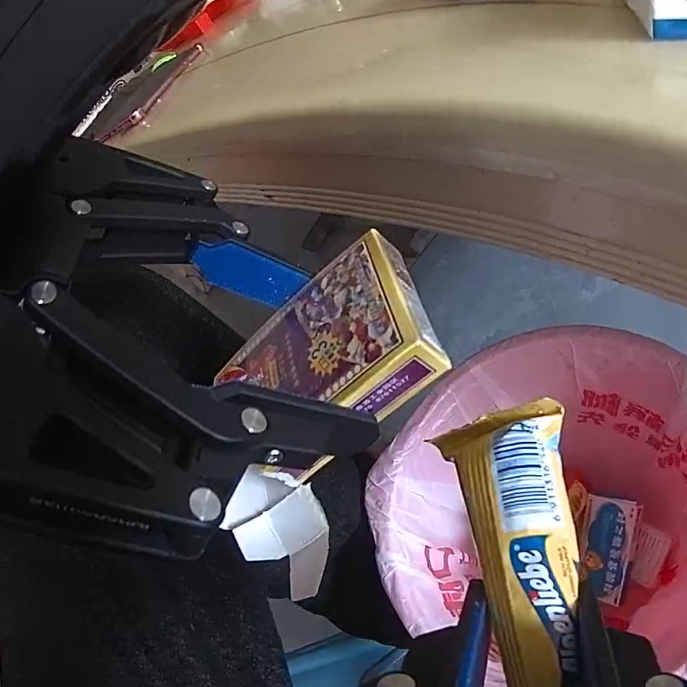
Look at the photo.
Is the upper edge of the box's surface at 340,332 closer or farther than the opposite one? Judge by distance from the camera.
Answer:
farther
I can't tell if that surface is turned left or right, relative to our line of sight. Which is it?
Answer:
left
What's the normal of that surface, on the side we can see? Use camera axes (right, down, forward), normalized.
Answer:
[-0.65, -0.43, -0.63]
